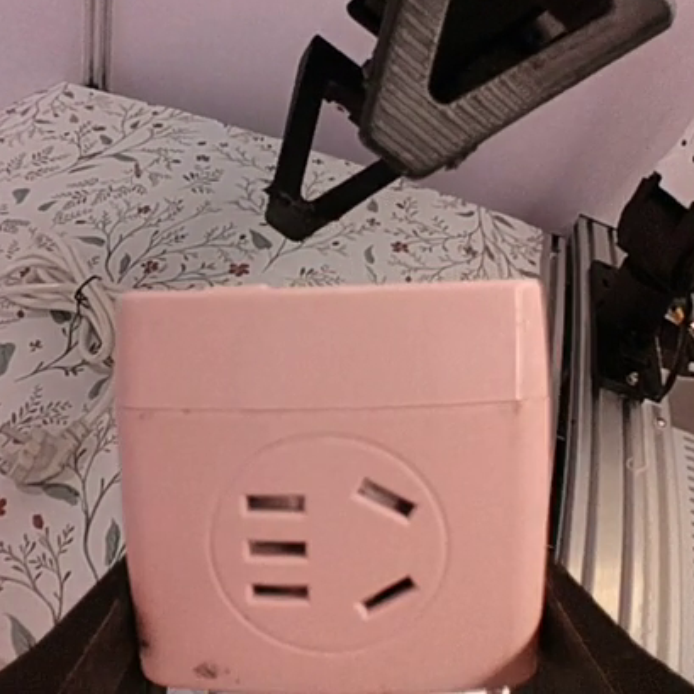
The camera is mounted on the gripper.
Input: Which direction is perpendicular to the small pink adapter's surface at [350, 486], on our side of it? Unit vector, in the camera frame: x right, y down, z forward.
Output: x=-0.01, y=0.03, z=-1.00
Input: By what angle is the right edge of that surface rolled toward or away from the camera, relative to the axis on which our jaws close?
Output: 2 degrees toward
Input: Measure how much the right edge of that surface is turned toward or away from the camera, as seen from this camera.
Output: 1 degree toward
